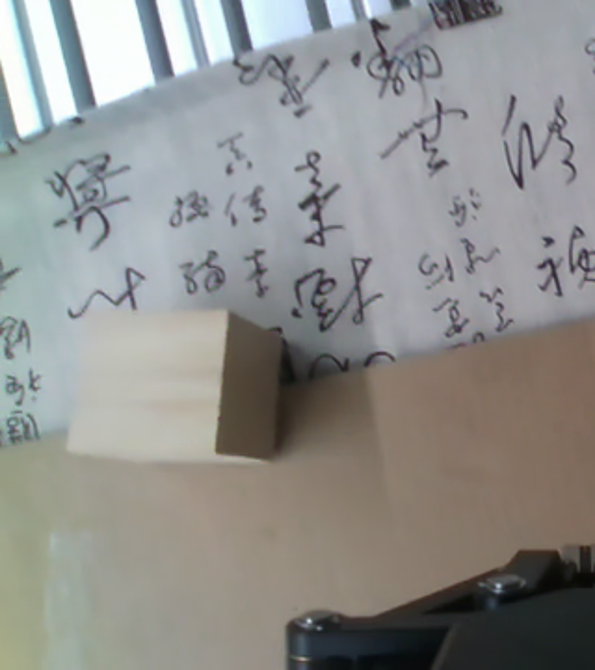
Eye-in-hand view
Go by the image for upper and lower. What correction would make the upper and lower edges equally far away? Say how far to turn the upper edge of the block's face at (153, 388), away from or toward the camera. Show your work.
Normal (right, down, forward): x=-0.34, y=-0.17, z=-0.92
Result: Turn it 7 degrees toward the camera.
